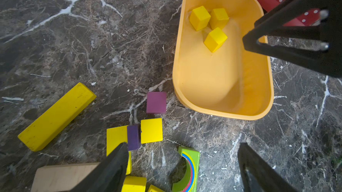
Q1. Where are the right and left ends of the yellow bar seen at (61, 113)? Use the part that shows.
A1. (88, 87) and (25, 147)

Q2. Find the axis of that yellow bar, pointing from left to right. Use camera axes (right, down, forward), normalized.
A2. x=0.60, y=-0.77, z=0.22

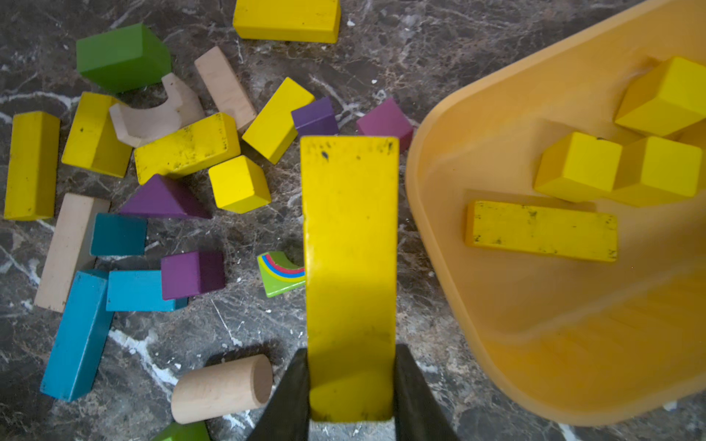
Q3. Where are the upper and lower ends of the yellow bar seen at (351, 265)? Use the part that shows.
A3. (348, 135) and (355, 421)

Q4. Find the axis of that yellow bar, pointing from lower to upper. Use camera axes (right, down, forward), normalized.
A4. x=-0.02, y=-0.99, z=-0.15

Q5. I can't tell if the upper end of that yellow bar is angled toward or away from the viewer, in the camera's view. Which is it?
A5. toward

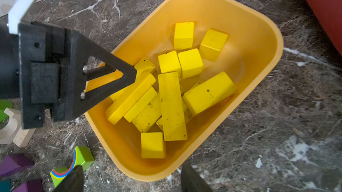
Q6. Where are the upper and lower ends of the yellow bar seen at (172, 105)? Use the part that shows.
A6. (167, 72) and (176, 140)

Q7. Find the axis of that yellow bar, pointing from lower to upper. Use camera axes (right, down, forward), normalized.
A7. x=-0.13, y=-0.95, z=0.28

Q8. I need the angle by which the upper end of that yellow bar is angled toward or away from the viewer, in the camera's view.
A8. 13 degrees away

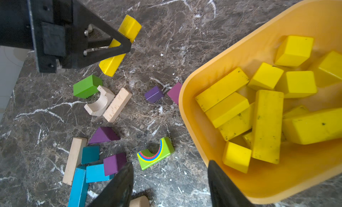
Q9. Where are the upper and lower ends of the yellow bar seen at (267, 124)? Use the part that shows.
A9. (269, 89) and (264, 161)

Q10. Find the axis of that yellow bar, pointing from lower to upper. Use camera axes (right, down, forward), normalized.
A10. x=0.20, y=-0.97, z=0.13

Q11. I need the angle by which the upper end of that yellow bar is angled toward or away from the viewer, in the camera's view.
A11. 6 degrees away

